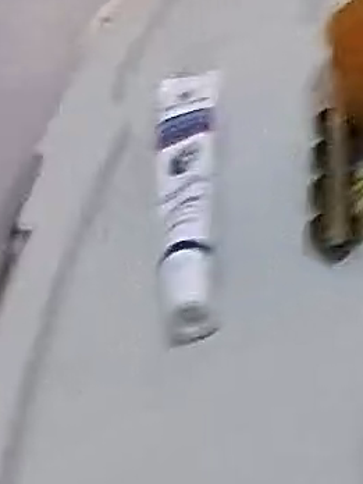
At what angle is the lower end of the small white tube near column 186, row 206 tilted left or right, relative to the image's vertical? right by 2°
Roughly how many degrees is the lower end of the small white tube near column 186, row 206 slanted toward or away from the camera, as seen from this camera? toward by 50°
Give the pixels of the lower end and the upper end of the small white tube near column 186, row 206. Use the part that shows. column 195, row 343 and column 187, row 69
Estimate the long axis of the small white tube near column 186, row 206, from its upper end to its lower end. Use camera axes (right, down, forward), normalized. x=0.03, y=0.68, z=-0.73
